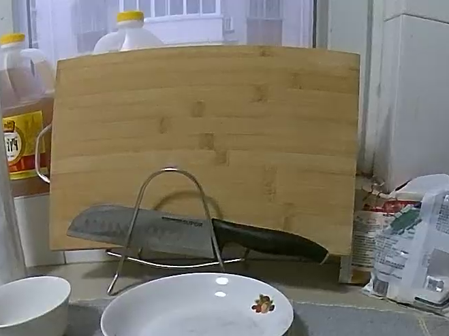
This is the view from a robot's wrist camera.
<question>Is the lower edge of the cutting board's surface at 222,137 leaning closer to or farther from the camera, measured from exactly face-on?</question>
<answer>Closer</answer>
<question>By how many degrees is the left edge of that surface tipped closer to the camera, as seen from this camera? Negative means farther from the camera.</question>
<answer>-6</answer>
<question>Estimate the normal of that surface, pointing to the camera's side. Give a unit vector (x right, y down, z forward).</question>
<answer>x=-0.10, y=-0.13, z=-0.99</answer>
